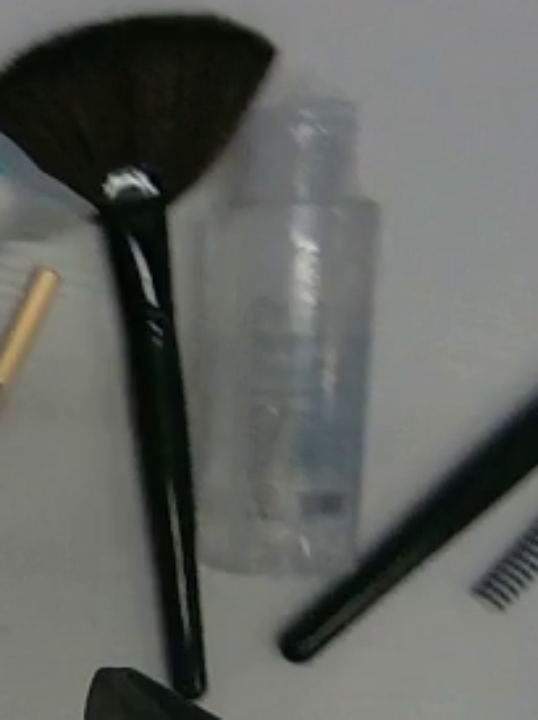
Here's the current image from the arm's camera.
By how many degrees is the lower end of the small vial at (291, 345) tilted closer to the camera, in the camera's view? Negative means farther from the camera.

4

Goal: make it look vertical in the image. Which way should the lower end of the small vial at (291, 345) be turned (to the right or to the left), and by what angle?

turn it to the right by 3 degrees

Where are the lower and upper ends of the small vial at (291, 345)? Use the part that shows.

(278, 575) and (304, 95)

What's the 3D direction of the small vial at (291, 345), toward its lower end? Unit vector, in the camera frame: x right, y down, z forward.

(-0.02, 1.00, -0.05)

